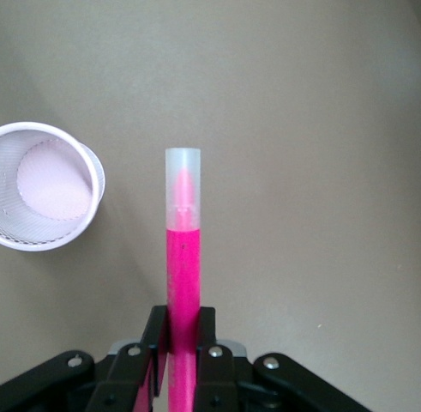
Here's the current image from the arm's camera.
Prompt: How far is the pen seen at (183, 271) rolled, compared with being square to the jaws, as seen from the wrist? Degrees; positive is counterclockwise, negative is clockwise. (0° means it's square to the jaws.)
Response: 0

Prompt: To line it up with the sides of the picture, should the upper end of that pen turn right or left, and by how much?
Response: turn it 1° right

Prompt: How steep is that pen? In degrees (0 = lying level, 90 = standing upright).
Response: 3°

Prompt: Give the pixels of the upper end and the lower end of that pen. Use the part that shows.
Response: (182, 148) and (185, 411)

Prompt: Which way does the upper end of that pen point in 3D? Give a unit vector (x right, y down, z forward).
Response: [0.00, -1.00, -0.07]

